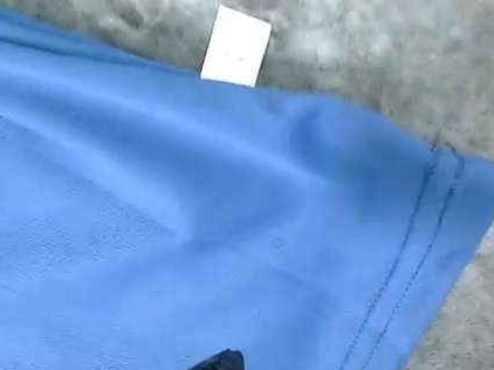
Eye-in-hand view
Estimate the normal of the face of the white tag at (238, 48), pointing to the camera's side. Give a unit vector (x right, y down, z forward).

[-0.09, 0.33, -0.94]

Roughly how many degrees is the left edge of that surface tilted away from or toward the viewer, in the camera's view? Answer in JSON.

{"direction": "away", "degrees": 6}

